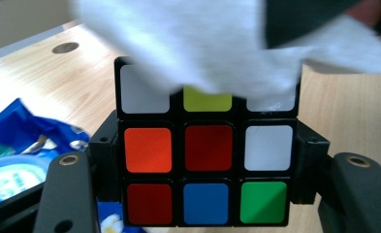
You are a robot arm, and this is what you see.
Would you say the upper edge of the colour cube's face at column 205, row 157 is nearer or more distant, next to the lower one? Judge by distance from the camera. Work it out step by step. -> Normal (right, down, forward): (0.03, 0.14, -0.99)
Result: nearer
